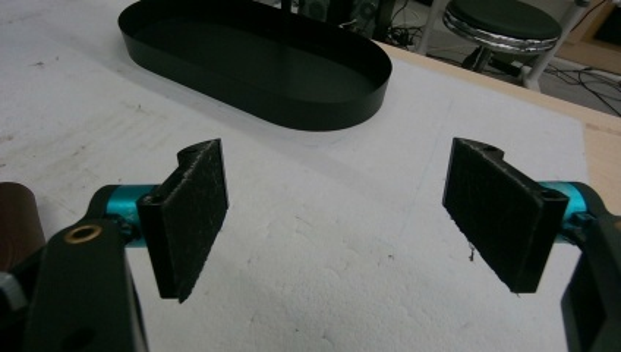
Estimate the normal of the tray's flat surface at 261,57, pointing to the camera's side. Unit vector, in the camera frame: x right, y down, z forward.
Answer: [0.09, -0.67, -0.74]
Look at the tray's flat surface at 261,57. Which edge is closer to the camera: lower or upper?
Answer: the lower edge
